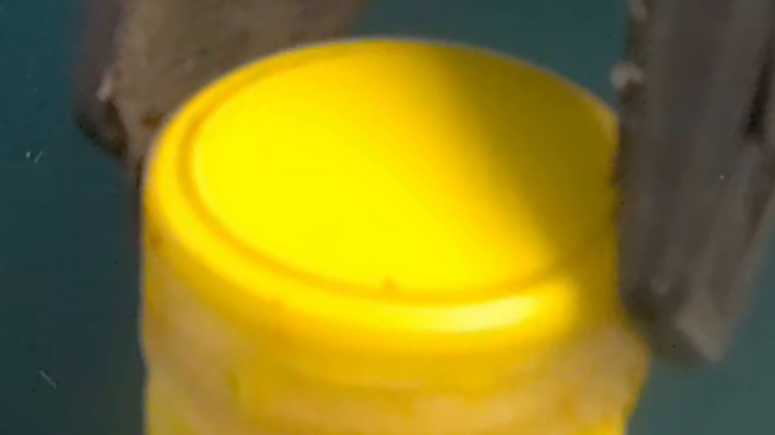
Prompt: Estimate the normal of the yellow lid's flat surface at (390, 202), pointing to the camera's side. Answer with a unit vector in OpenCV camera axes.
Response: [0.06, -0.76, -0.65]

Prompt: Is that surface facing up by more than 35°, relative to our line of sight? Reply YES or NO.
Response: YES

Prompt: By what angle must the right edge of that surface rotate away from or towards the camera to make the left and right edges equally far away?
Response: Turn it 5° towards the camera.

